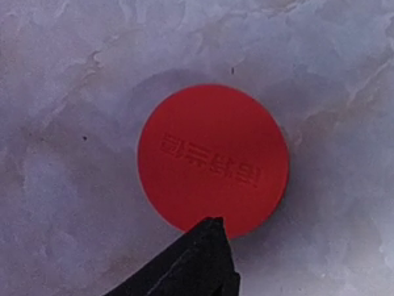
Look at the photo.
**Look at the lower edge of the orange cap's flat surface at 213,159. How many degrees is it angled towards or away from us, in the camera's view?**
towards by 3°

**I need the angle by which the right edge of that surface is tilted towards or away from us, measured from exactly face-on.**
towards by 7°

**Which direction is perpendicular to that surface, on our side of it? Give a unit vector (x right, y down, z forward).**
[-0.16, -0.08, -0.98]

